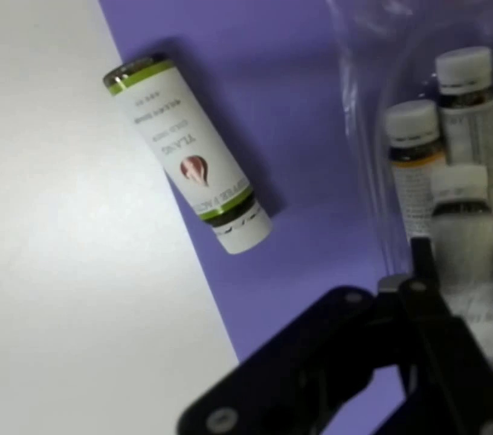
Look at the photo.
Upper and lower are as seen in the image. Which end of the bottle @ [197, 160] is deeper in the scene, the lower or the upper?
Lower
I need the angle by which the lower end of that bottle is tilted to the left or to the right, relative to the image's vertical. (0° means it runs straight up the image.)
Right by 34 degrees
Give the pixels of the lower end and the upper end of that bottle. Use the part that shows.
[254, 245] and [131, 61]
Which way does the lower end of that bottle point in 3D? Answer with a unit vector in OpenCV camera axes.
(0.50, 0.81, 0.32)
